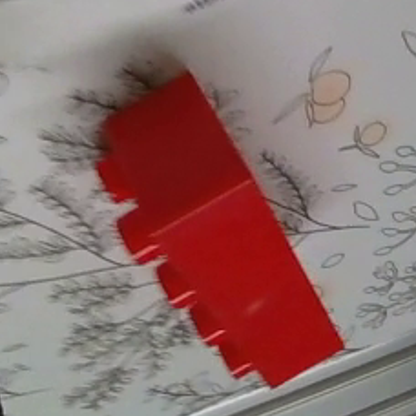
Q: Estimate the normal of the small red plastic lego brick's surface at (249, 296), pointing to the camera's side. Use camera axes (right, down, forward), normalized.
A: [0.30, 0.65, -0.70]
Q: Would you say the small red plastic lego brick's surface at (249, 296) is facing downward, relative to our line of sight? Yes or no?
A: Yes
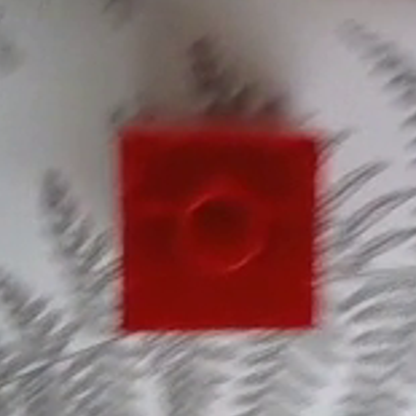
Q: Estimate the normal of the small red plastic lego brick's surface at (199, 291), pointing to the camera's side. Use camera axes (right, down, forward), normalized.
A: [0.00, 0.08, -1.00]
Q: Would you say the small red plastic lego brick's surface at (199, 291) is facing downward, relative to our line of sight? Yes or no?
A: Yes
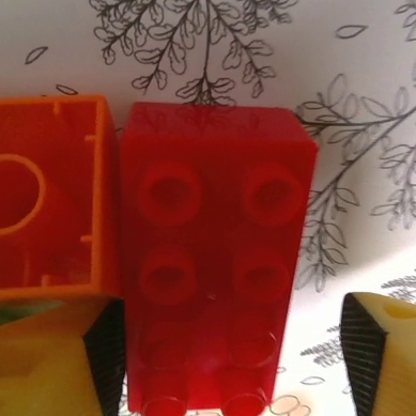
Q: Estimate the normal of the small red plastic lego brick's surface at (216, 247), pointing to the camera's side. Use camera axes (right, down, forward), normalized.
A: [0.07, 0.48, -0.87]
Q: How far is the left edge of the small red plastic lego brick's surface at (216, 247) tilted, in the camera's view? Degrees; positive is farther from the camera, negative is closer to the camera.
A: -6
